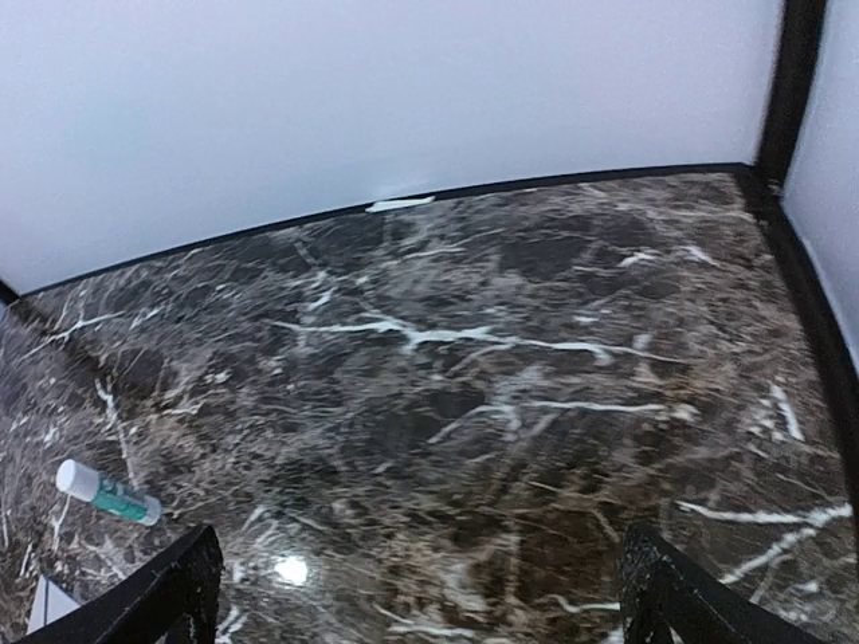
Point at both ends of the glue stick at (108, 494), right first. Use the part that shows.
(160, 515) and (57, 470)

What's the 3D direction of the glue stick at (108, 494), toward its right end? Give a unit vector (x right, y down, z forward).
[0.26, 0.56, 0.79]

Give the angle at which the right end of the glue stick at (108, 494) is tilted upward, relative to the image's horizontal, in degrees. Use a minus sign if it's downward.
-23

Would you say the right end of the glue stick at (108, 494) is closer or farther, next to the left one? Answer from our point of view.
farther

